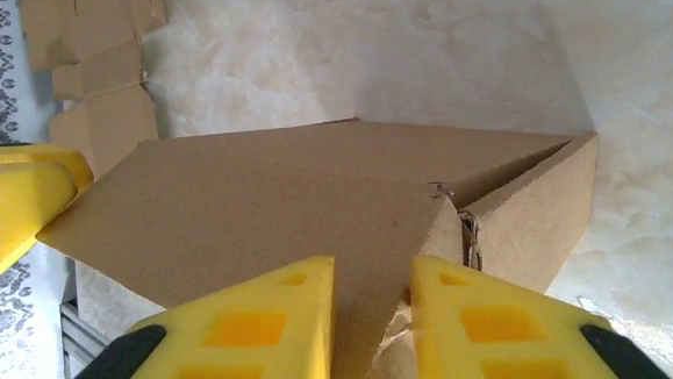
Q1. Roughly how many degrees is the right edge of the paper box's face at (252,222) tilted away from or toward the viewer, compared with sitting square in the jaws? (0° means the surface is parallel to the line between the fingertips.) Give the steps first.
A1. Normal (right, down, forward): [-0.37, -0.70, -0.62]
Line between the fingertips: [1.00, 0.00, -0.07]
Result: toward by 19°

